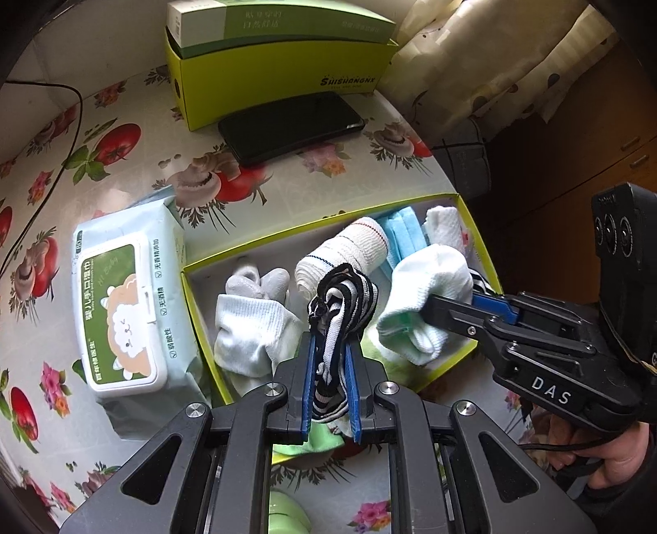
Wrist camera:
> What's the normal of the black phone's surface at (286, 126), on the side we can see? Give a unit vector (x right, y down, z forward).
(0.27, -0.25, -0.93)
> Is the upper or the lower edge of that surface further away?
the upper edge
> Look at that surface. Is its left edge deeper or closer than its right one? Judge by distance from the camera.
closer
